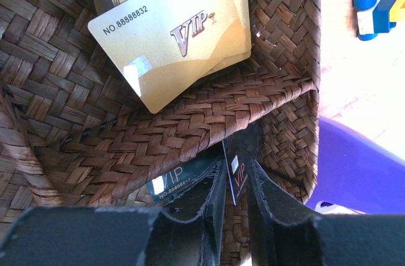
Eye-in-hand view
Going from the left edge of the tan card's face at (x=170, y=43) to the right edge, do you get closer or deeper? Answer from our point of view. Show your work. Normal (right, down, forward): x=0.55, y=0.27, z=-0.79
Result: deeper
